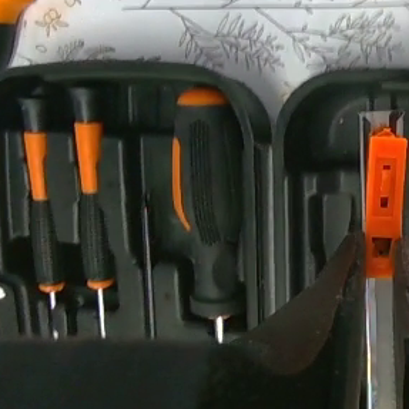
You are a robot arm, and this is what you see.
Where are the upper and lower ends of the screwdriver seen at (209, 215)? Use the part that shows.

(199, 88) and (220, 342)

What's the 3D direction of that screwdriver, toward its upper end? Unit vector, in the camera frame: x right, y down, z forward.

x=-0.08, y=-0.95, z=-0.31

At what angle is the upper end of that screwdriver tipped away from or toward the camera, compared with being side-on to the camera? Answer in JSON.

{"direction": "toward", "degrees": 20}

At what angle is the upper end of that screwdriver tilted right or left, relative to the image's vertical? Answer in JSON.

{"direction": "left", "degrees": 5}

